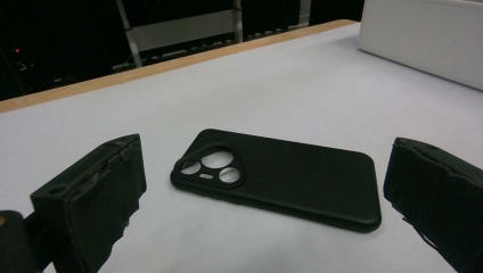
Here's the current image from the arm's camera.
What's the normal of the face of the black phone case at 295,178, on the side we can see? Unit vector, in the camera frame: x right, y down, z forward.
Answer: (-0.04, -0.77, -0.64)
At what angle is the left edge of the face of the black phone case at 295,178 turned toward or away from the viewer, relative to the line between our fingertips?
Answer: 2° away from the viewer
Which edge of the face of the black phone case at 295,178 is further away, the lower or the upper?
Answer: the upper edge
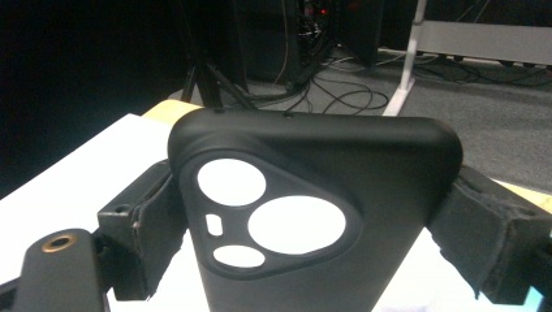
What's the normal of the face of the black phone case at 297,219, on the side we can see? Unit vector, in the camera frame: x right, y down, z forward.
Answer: (-0.01, 0.52, -0.85)
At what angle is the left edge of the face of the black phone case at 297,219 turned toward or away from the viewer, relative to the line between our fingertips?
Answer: 1° away from the viewer
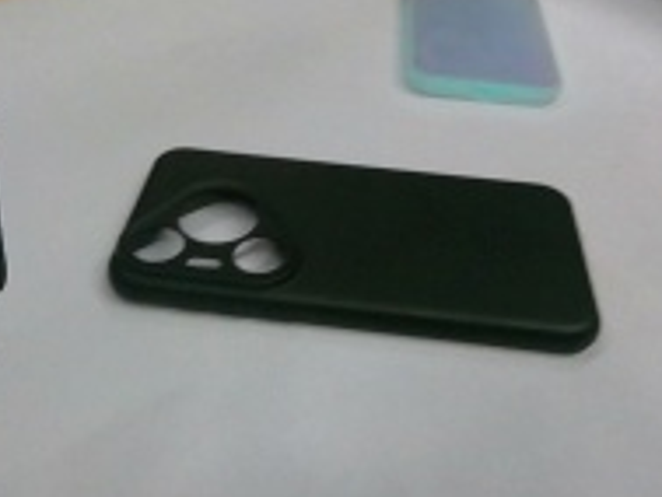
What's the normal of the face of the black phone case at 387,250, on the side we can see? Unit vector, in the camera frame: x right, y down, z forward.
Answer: (0.06, -0.70, -0.71)
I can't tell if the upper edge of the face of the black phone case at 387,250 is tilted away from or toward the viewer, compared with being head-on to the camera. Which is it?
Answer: away from the viewer
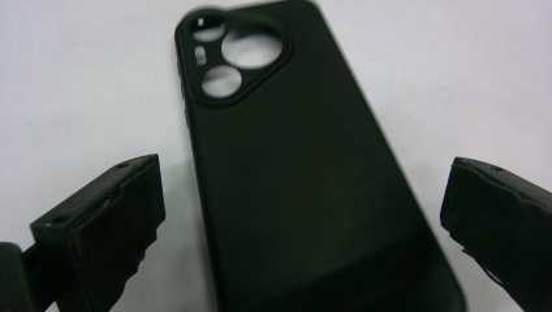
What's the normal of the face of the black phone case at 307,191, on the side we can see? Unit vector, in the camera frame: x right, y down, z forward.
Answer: (0.00, -0.37, -0.93)
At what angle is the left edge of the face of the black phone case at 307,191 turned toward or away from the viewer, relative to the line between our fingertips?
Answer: 0°
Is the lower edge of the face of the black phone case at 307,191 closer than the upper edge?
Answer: yes
